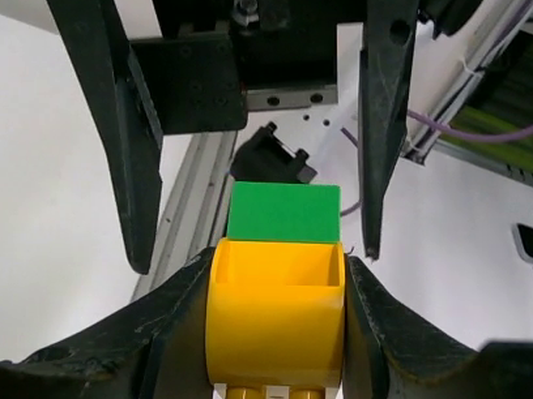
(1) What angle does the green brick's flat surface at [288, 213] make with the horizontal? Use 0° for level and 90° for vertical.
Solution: 22°.
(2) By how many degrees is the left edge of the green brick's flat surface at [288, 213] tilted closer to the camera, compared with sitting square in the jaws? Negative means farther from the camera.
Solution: 1
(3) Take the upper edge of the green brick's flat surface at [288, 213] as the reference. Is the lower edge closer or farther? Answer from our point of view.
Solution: Closer.
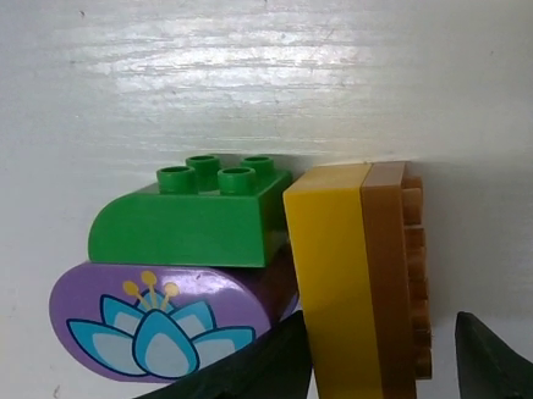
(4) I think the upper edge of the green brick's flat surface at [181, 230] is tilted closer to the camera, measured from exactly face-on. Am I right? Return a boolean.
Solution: True
